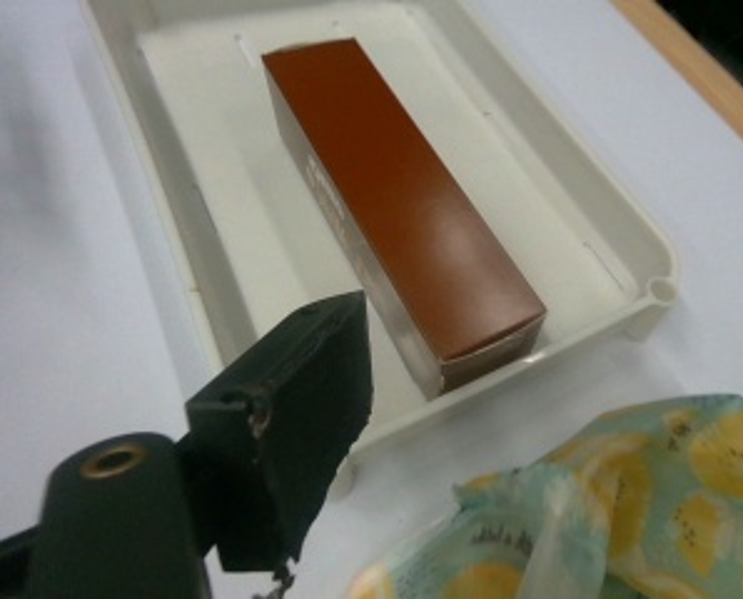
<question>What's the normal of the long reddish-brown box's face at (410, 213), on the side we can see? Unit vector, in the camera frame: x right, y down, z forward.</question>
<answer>x=-0.07, y=-0.51, z=-0.86</answer>
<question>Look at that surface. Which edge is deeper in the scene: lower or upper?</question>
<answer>Upper.</answer>
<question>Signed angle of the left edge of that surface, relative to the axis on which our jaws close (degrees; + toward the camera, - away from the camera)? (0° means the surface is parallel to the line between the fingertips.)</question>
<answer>9</answer>
